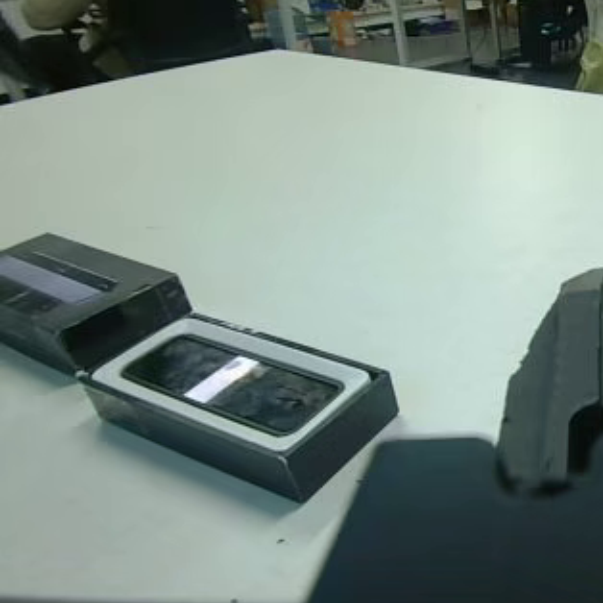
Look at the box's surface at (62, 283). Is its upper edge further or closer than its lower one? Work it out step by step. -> Normal (right, down, forward): [-0.25, -0.84, -0.49]
Result: further
